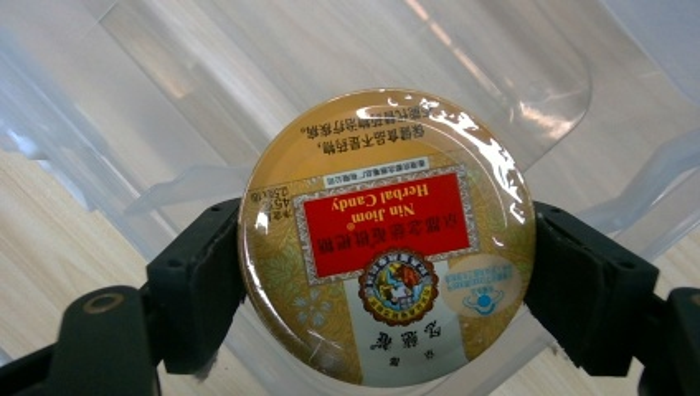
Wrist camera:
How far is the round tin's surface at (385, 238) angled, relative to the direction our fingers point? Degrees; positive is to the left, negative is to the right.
-2
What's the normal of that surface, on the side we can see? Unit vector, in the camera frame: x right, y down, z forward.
(0.04, 0.02, -1.00)
